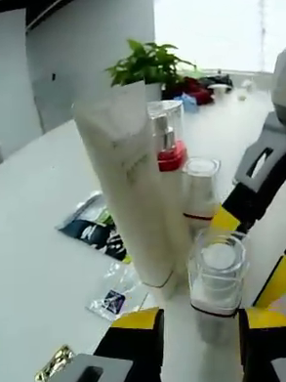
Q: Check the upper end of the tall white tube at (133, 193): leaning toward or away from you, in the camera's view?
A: toward
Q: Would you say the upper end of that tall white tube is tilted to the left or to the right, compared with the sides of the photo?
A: left
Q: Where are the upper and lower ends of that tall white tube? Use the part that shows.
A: (109, 89) and (168, 295)
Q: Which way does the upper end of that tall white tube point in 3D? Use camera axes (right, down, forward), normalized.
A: x=-0.23, y=-0.84, z=-0.49
